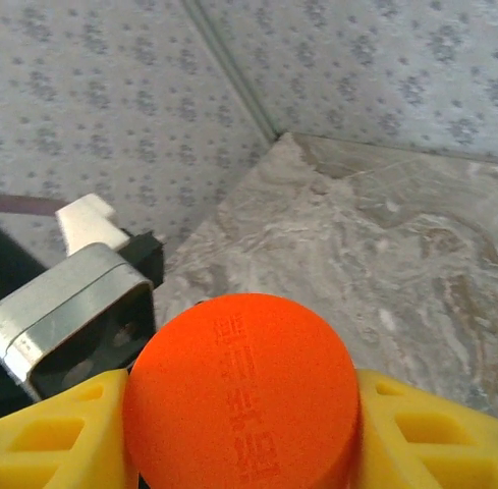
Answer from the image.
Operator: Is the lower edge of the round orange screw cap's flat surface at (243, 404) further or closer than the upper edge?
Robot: closer
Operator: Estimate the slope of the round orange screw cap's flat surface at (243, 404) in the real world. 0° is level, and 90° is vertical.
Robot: 27°
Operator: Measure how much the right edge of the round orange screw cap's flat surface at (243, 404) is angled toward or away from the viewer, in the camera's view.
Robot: toward the viewer by 4°
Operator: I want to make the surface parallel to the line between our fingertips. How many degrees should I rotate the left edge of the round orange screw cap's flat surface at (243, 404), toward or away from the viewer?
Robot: turn it toward the viewer by 4°
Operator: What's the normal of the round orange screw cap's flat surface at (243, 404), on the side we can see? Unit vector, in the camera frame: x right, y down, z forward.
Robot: (-0.06, -0.63, -0.77)
